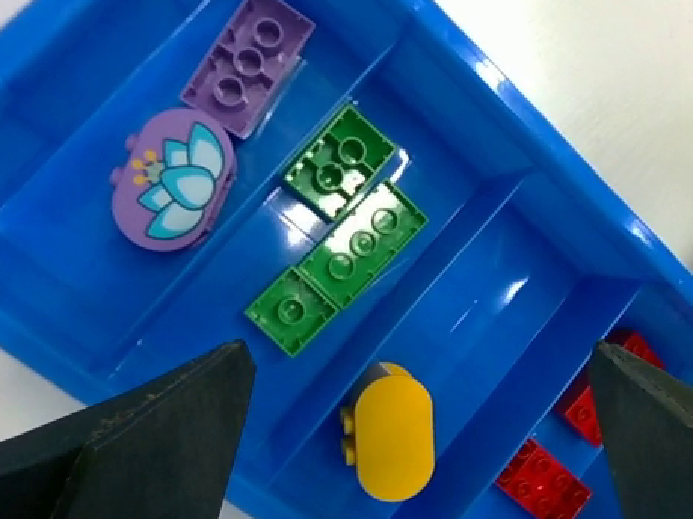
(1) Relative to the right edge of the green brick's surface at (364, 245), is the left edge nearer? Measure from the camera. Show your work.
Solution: Normal (right, down, forward): x=0.23, y=0.02, z=-0.97
Result: yes
